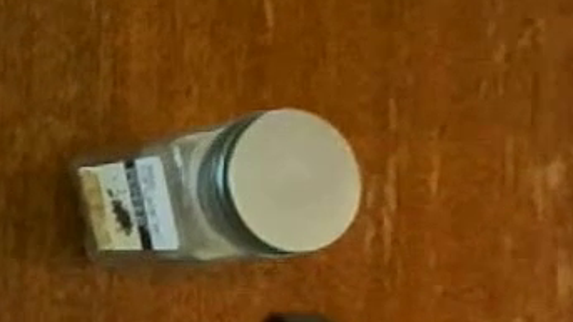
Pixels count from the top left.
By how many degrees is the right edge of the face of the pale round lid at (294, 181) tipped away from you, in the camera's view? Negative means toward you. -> 37
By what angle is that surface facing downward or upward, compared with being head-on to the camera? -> up by 6°
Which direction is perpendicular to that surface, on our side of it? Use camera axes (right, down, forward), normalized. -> [0.60, -0.10, -0.80]
